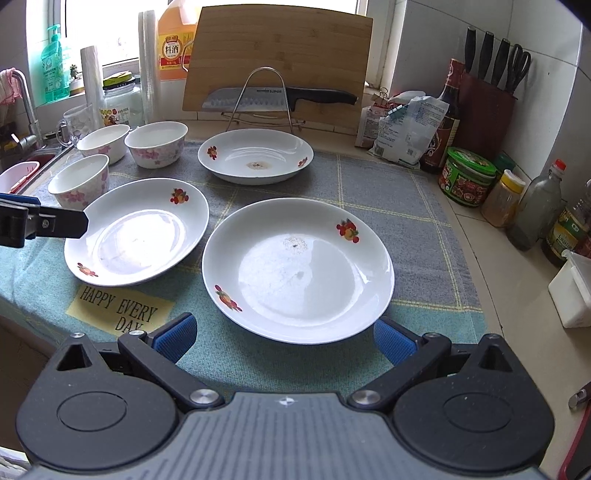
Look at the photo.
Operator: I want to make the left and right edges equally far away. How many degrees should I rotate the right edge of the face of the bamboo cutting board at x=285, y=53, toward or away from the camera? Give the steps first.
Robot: Normal (right, down, forward): x=-0.07, y=0.34, z=-0.94
Result: Turn it 6 degrees away from the camera
